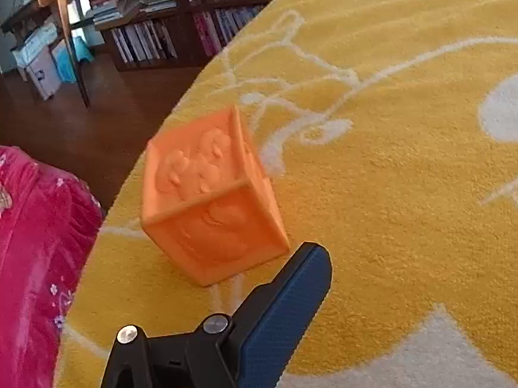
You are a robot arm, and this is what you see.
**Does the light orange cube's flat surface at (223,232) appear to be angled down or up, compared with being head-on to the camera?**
Down

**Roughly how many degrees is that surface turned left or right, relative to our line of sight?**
6° right

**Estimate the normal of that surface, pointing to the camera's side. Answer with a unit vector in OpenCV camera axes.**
(0.13, 0.63, -0.77)

